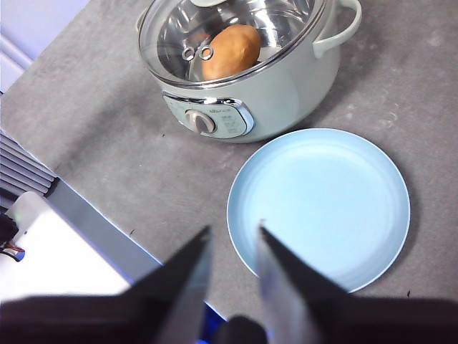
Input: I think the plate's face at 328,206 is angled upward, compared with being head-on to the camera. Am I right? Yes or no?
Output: yes
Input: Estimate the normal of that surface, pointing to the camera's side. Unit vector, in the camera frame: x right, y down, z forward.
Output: [-0.35, -0.42, -0.84]
